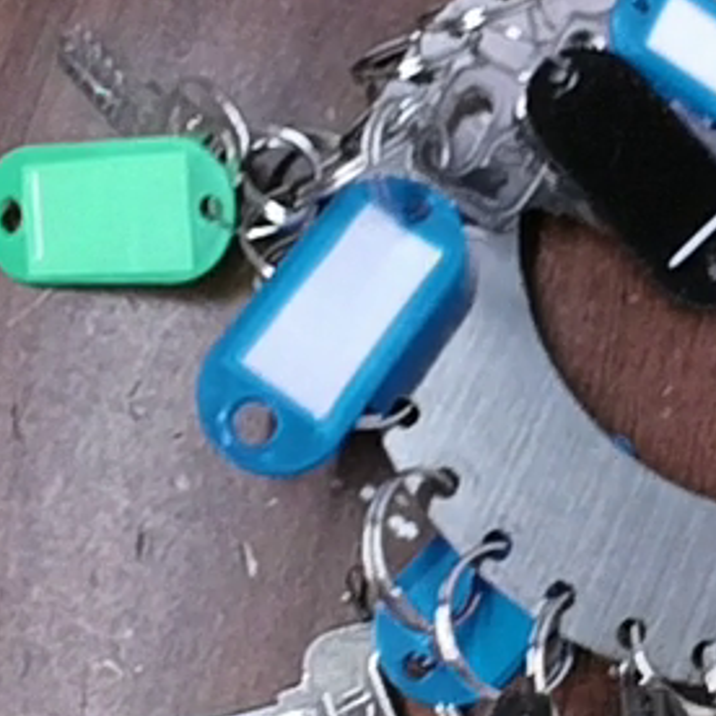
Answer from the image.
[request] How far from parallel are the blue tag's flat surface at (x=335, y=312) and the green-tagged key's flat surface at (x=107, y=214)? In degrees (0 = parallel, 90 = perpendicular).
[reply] 25 degrees
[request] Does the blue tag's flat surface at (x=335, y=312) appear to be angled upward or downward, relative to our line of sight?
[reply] upward
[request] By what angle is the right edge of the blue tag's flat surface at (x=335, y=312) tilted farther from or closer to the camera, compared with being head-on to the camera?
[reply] 4 degrees closer to the camera
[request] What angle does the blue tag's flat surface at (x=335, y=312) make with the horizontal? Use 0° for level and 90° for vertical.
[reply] 4 degrees
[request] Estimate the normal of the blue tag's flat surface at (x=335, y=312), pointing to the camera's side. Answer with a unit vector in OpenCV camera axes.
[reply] x=-0.04, y=-0.23, z=-0.97
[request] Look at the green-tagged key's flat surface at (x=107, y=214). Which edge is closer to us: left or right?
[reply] the right edge
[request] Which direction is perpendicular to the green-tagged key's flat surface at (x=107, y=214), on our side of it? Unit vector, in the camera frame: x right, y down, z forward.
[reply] x=-0.16, y=0.19, z=-0.97
